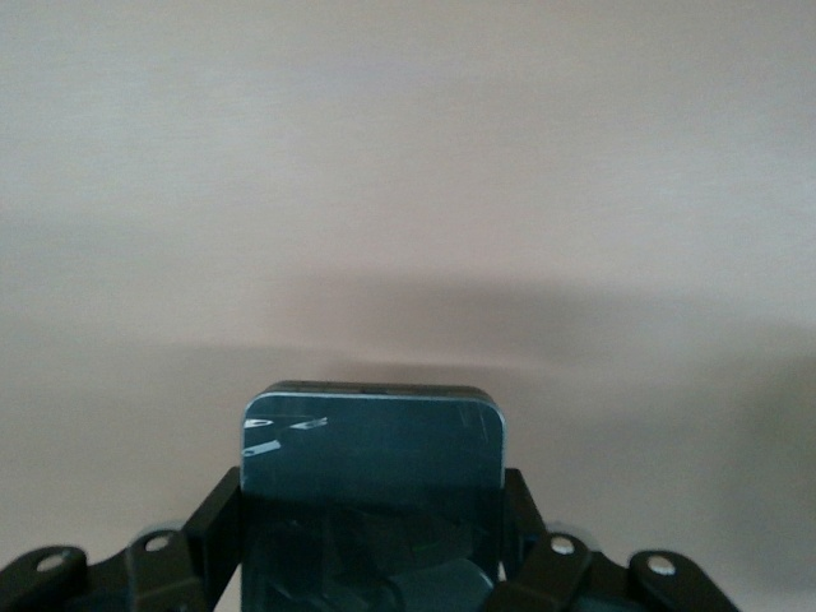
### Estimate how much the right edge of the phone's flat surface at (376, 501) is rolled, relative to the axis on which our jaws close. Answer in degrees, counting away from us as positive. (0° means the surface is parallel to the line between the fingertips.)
1

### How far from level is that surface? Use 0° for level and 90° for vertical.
8 deg

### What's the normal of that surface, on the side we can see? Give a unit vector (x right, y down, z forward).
x=0.02, y=0.02, z=-1.00

